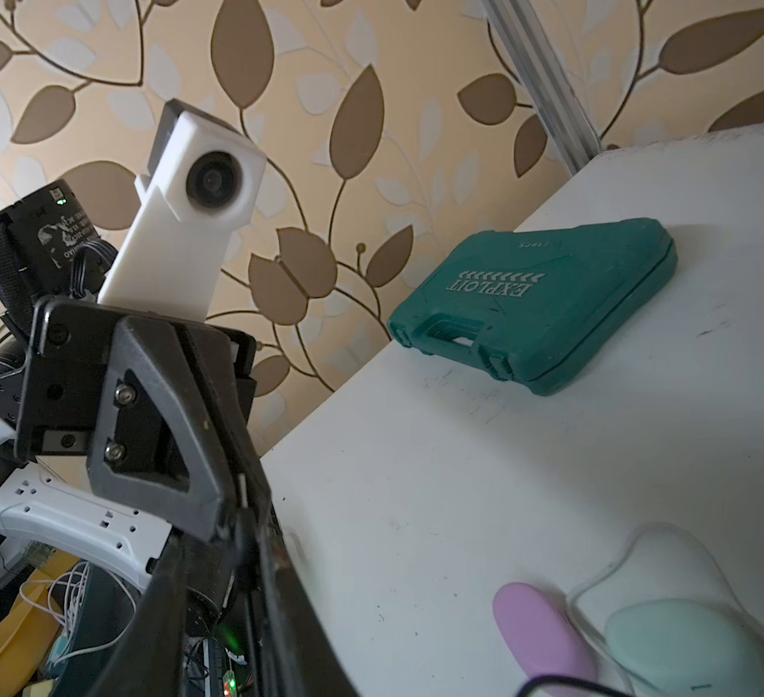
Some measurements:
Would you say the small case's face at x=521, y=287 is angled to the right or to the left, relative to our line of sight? left
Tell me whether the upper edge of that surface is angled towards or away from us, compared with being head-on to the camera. away
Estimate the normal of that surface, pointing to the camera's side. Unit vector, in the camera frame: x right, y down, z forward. (-0.54, -0.68, -0.49)
